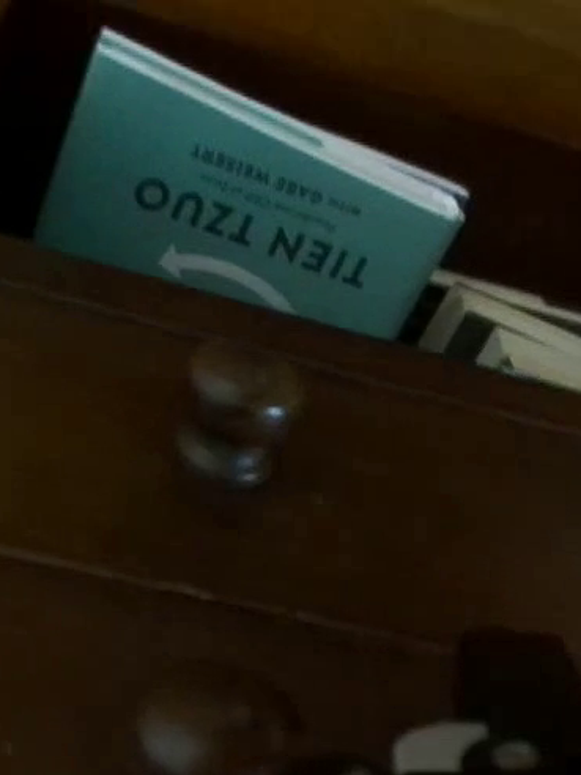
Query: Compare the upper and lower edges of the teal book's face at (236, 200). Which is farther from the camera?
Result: lower
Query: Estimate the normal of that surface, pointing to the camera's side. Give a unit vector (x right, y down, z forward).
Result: (-0.01, 0.46, -0.89)
